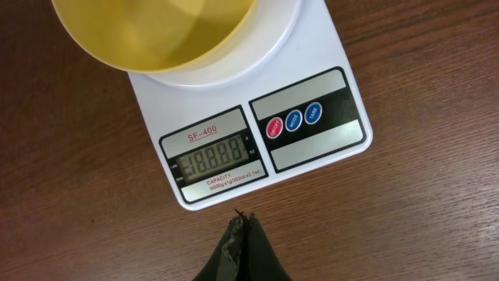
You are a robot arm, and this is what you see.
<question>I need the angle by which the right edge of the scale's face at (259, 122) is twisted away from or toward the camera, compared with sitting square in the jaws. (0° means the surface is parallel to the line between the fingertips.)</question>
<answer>Toward the camera by 5°.</answer>
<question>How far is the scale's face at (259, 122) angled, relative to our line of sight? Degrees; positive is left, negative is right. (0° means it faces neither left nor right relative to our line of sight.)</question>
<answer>3</answer>
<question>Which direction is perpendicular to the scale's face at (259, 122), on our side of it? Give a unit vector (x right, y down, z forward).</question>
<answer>(-0.10, 0.12, -0.99)</answer>
